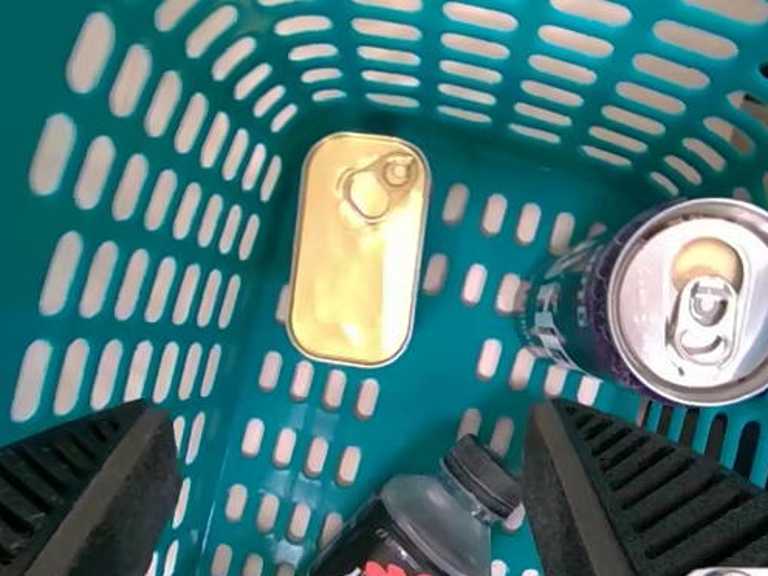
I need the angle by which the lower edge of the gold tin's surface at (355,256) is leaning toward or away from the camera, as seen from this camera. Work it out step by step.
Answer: Normal (right, down, forward): [-0.05, -0.07, -1.00]
Result: Toward by 7°
